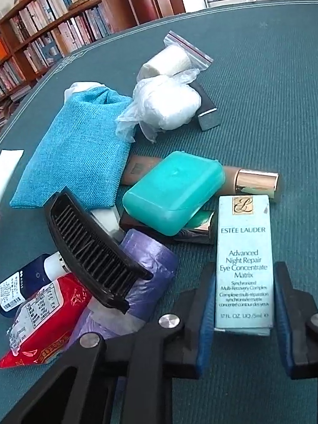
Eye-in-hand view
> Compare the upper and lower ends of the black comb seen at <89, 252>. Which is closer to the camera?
lower
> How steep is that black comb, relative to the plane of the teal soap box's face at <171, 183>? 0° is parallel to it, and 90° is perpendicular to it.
0°
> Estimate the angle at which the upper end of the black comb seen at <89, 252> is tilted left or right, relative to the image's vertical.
38° left
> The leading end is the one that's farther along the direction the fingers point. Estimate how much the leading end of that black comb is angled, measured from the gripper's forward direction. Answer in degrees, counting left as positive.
55
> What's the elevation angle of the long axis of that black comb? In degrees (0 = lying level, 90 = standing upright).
3°
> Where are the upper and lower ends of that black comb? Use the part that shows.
<50, 196> and <134, 304>
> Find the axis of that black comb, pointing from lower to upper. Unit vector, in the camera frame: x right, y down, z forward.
[-0.60, -0.43, 0.67]
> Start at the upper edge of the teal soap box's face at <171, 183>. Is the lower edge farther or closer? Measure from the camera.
closer
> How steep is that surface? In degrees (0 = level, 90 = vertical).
10°
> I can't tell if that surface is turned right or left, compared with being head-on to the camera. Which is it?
left
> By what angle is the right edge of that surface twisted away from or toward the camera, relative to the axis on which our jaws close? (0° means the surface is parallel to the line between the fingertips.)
6° toward
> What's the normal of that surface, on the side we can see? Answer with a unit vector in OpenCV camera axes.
[-0.32, -0.64, -0.70]
